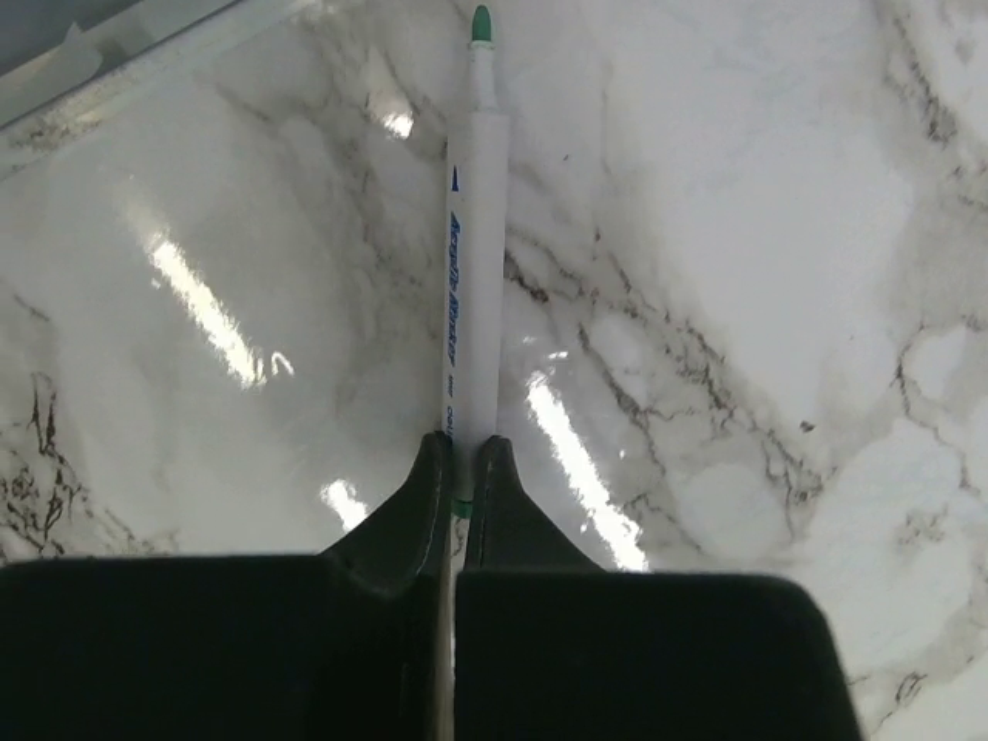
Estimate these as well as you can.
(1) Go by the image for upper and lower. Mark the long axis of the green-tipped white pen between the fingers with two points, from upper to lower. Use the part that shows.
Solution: (x=485, y=5) and (x=465, y=516)
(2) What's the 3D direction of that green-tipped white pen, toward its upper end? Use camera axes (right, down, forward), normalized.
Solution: x=0.05, y=-0.97, z=-0.25
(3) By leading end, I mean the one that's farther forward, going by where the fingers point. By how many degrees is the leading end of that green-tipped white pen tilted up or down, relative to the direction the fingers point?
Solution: Up by 55 deg
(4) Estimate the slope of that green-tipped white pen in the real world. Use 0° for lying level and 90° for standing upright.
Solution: 3 deg
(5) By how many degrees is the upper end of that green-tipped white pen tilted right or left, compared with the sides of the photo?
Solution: Right by 2 deg
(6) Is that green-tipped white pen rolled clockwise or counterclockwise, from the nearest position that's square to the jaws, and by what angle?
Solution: Clockwise by 4 deg
